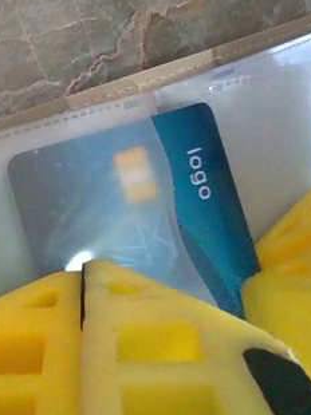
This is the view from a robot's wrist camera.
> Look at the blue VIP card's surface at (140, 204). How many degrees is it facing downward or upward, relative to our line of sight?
Up by 1 deg
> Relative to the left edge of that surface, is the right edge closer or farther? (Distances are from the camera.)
Farther
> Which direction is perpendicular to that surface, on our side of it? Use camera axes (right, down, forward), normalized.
x=0.49, y=-0.02, z=-0.87
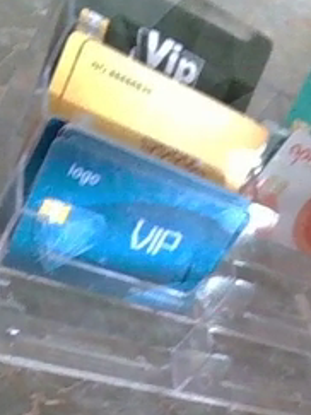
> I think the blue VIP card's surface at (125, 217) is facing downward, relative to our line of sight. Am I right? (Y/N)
Y
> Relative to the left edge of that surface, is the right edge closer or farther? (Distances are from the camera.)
Farther
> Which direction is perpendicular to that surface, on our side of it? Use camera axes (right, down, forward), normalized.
x=0.32, y=0.43, z=-0.84
